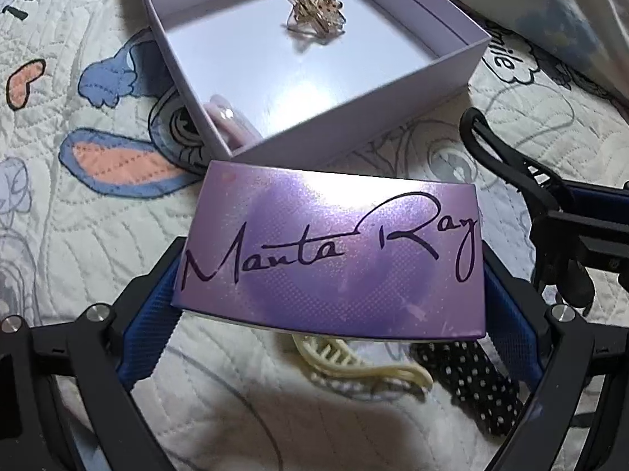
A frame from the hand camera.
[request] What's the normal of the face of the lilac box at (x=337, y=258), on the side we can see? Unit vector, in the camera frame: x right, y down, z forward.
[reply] x=-0.03, y=-0.37, z=-0.93
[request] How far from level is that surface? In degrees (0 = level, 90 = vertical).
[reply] 9 deg
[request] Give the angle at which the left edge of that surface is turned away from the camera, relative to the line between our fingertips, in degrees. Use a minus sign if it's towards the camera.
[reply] 1
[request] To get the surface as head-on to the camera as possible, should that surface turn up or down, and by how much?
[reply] Turn it down by 18 deg
